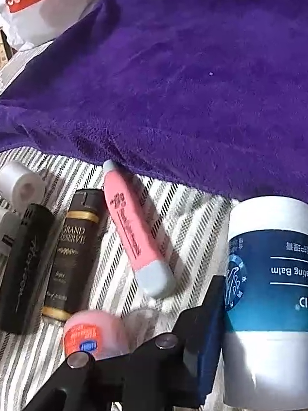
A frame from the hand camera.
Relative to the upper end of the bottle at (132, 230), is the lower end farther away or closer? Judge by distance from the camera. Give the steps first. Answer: Ends: lower (164, 297); upper (105, 161)
Axis, upper to lower (right, down, forward): [0.37, 0.71, -0.60]
Result: closer
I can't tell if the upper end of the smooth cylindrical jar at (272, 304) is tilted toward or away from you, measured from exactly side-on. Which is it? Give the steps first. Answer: Ends: upper (273, 196); lower (271, 410)
Axis, lower to upper (right, down, forward): [0.20, -0.87, 0.46]
Result: away
